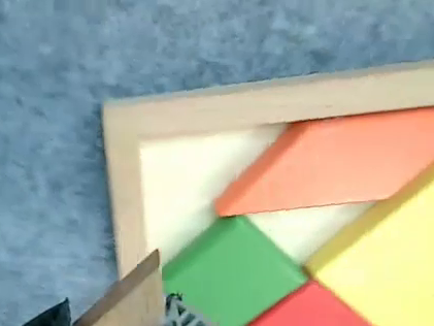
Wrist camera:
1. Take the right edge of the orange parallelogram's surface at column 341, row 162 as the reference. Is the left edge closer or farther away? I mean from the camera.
Closer.
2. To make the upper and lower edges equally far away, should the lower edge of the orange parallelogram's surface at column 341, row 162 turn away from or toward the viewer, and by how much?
Turn it toward the viewer by 27°.
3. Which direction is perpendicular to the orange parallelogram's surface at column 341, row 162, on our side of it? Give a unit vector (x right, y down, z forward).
(0.18, 0.40, -0.90)
